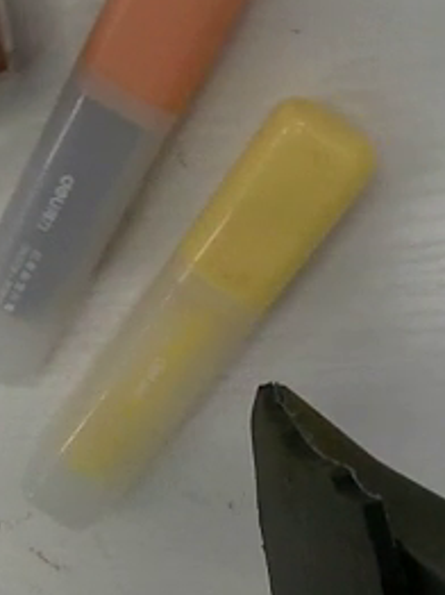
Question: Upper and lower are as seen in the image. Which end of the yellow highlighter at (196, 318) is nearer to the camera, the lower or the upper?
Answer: Upper.

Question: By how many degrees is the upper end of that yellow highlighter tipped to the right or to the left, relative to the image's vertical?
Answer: 37 degrees right.

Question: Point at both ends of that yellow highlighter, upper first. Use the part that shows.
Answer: (344, 118) and (49, 515)

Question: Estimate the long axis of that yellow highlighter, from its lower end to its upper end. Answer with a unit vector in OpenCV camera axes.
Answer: (0.54, -0.73, -0.42)

